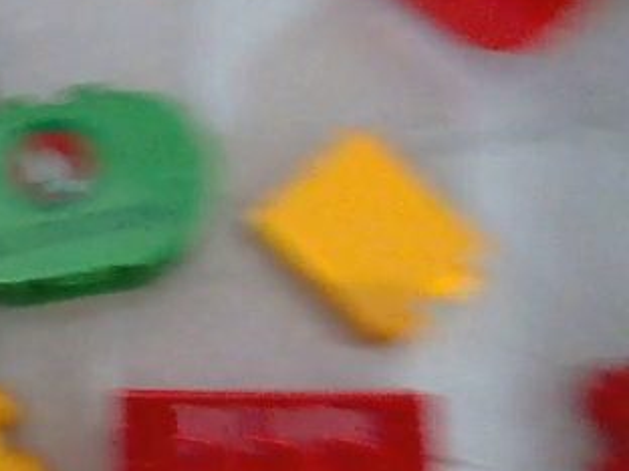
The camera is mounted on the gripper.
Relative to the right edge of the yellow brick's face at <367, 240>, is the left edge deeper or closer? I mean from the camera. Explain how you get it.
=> Normal (right, down, forward): (0.23, -0.23, -0.95)
Result: Closer
